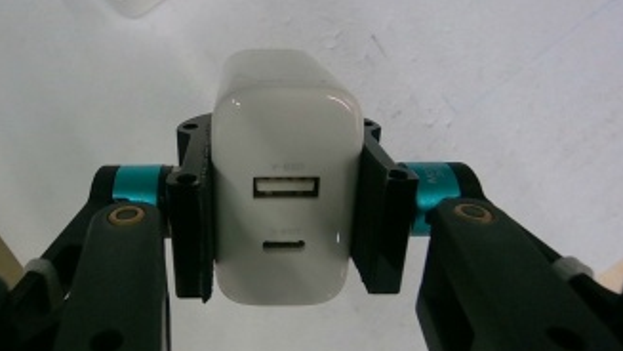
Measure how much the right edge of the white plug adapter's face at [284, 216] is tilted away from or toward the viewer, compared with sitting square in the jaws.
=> 0°.
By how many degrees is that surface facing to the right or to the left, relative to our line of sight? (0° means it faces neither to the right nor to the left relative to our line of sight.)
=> To the right by 7°.
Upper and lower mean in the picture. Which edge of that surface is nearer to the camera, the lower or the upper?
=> The upper edge.
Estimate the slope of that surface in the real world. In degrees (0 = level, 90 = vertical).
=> 17°.
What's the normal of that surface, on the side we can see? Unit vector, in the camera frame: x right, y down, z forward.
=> x=0.18, y=0.35, z=-0.92
